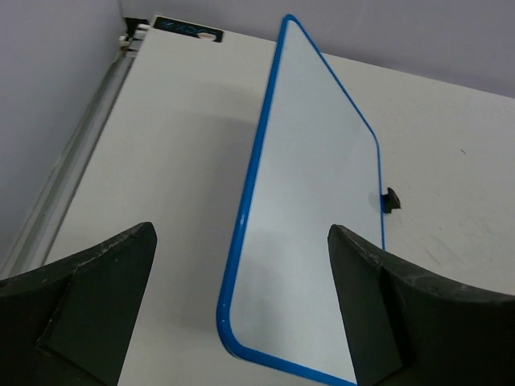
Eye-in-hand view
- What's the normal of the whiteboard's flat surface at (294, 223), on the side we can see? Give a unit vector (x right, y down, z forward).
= x=0.77, y=-0.25, z=-0.59
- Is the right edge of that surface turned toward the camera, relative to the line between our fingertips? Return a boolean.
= false
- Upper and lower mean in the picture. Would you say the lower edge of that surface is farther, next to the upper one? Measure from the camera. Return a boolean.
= false
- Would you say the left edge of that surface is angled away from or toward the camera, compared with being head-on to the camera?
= toward
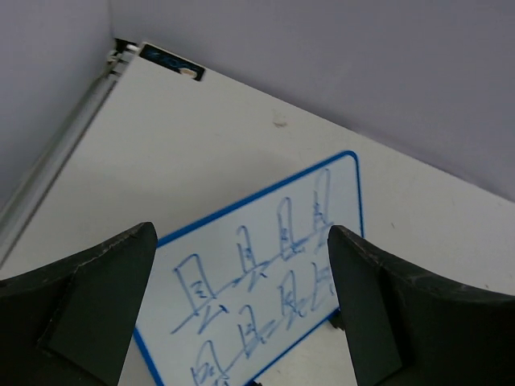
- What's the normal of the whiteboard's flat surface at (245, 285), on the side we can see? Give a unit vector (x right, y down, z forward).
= x=0.58, y=0.21, z=-0.78
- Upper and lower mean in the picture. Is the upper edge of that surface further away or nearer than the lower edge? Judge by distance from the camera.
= nearer
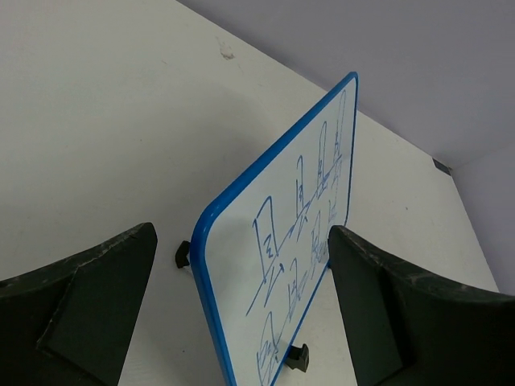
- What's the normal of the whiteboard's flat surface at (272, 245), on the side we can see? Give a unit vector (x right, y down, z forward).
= x=0.88, y=0.18, z=-0.44
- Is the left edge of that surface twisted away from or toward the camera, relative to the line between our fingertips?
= toward
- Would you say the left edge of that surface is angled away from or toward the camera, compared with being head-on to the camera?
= toward
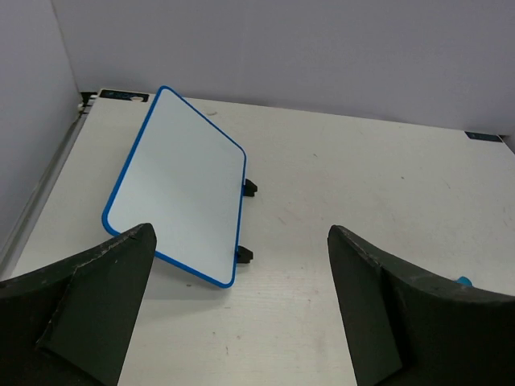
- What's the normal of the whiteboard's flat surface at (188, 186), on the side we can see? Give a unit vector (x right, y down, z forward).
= x=0.75, y=-0.39, z=-0.54
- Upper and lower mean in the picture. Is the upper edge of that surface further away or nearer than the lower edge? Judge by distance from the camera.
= further away
